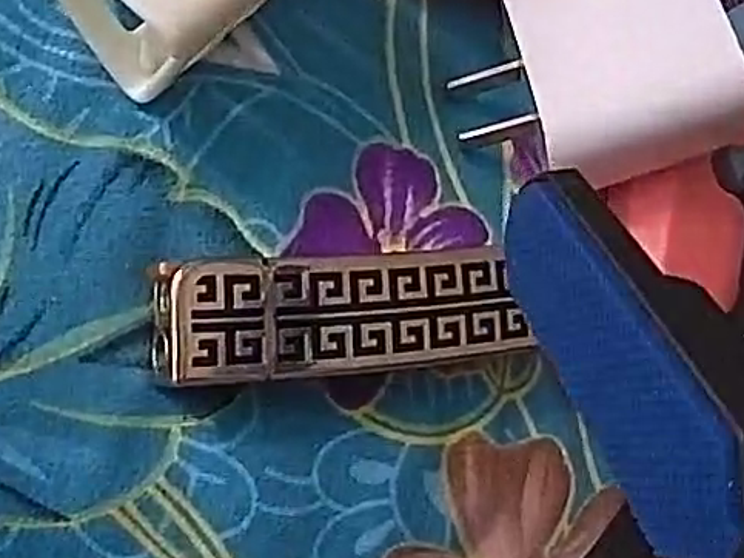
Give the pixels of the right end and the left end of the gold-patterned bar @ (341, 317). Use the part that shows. (530, 297) and (151, 325)
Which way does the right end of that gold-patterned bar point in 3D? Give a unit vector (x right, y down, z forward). (0.89, -0.04, 0.45)
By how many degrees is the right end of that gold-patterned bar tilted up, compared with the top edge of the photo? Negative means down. 4
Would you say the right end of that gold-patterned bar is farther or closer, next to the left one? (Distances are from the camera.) Farther
